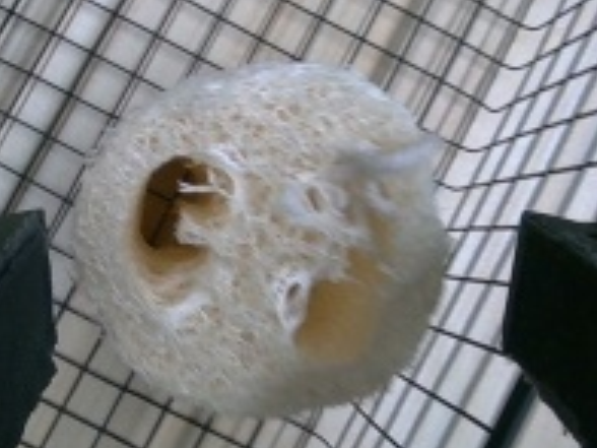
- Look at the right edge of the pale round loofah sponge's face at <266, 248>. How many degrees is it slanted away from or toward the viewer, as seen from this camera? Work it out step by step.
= Normal (right, down, forward): (0.05, 0.21, -0.98)
Result: 0°
